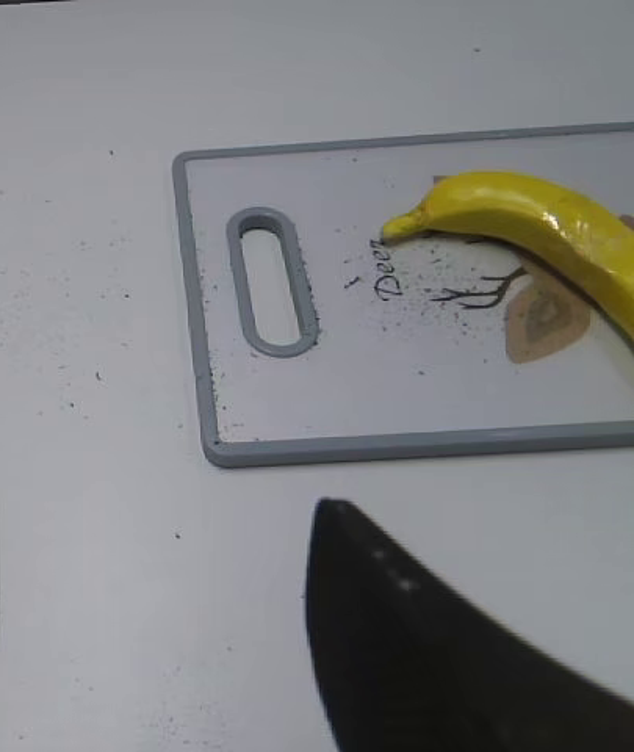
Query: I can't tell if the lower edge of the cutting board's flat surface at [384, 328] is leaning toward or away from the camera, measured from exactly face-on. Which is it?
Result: Toward
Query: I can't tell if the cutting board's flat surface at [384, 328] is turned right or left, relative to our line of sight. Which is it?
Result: Right
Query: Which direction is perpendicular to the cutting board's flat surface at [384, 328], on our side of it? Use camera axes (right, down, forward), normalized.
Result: [0.14, -0.57, -0.81]
